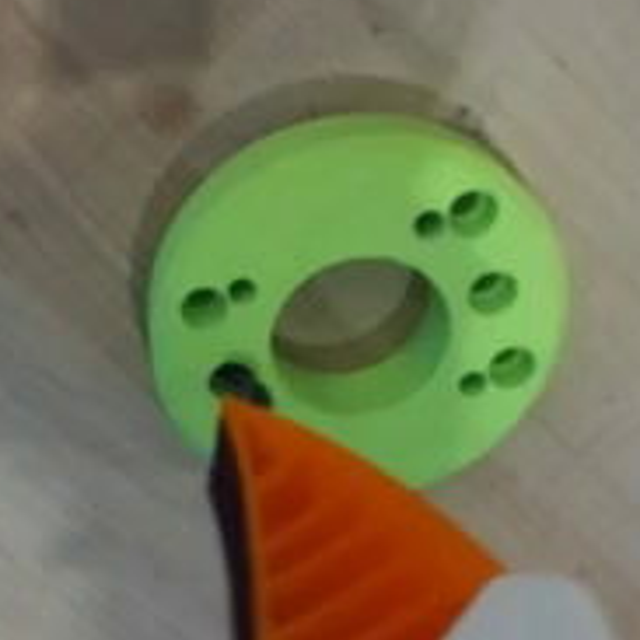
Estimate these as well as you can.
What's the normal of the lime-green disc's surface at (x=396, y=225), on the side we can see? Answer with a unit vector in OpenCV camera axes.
x=0.18, y=0.43, z=-0.88
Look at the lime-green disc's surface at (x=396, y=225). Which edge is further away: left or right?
the right edge
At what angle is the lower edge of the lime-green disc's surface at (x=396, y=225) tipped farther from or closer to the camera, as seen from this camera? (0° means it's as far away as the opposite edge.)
farther from the camera by 22 degrees
